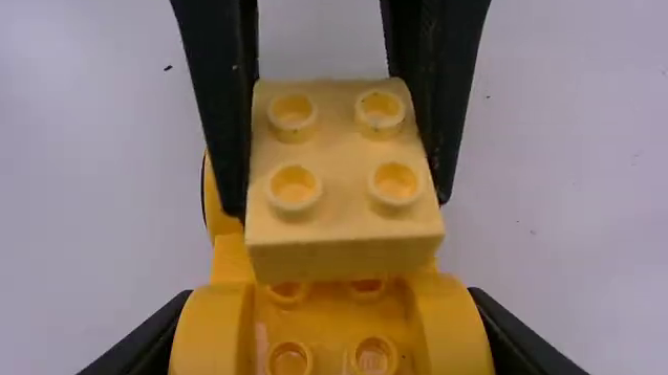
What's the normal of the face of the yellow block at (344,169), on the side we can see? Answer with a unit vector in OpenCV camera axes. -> [0.01, -0.49, -0.87]
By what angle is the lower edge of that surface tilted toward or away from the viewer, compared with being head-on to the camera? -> 32 degrees toward
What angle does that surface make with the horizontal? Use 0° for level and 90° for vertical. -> 6 degrees
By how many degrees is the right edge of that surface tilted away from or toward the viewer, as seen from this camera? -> 2 degrees away
